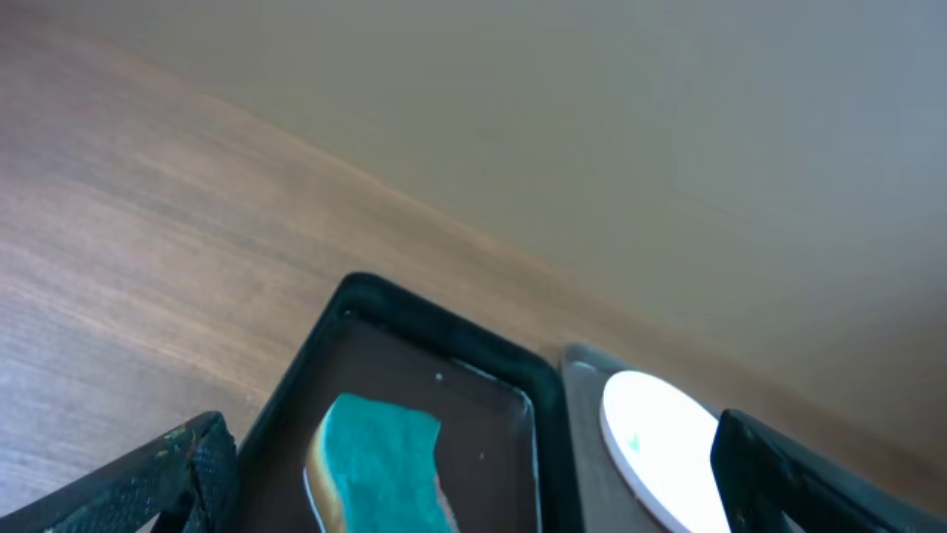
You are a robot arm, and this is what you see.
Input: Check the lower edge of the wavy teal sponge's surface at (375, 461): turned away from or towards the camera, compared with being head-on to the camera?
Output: towards
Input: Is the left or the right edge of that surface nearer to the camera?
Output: left
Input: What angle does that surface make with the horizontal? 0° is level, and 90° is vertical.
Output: 5 degrees
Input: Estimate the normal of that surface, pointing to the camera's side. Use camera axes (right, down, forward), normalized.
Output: [0.48, -0.71, -0.51]
